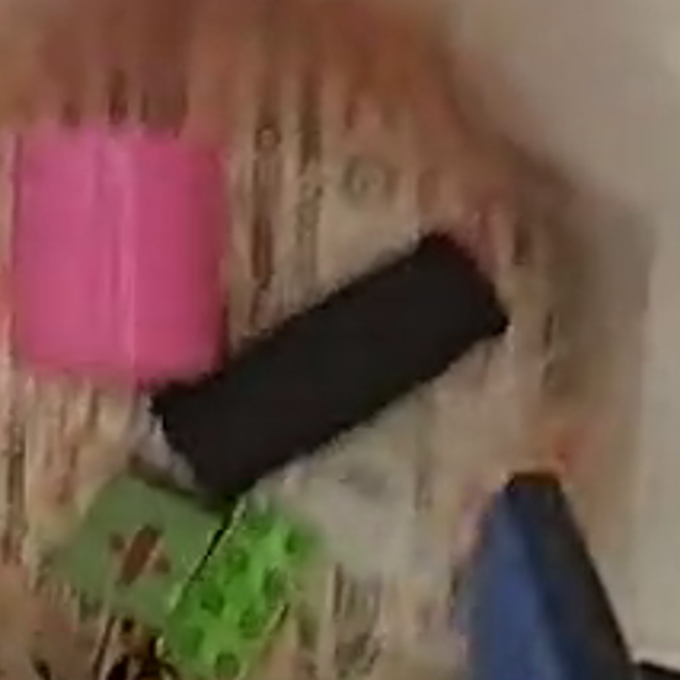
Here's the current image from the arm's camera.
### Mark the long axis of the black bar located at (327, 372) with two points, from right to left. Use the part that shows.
(487, 270) and (166, 472)

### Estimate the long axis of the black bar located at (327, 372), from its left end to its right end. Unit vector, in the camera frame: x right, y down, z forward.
x=0.84, y=-0.53, z=0.07

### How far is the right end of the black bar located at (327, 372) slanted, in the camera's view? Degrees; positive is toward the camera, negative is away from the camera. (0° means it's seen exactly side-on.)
-3

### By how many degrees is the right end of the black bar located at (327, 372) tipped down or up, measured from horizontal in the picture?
Up by 32°.

